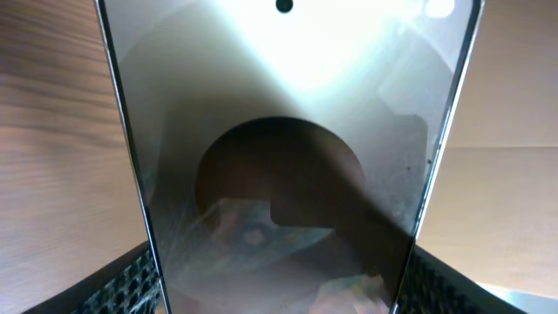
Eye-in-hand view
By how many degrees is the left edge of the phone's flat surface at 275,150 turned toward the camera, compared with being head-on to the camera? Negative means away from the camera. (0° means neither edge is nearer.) -2
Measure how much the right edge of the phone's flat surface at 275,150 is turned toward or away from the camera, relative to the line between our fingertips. Toward the camera by 1 degree
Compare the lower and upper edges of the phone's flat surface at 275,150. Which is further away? The lower edge
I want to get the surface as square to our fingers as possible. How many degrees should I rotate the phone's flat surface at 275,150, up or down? Turn it down by 3 degrees
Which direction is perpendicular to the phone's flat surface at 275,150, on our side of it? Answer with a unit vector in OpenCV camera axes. (-0.03, 0.38, -0.92)
